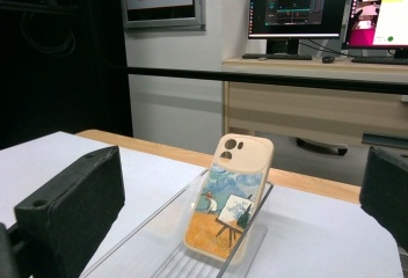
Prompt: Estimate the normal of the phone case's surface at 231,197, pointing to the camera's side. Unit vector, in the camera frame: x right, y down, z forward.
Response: [-0.33, -0.52, -0.79]

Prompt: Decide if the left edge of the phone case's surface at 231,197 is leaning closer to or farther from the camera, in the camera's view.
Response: farther

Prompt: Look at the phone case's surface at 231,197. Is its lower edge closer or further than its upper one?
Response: closer

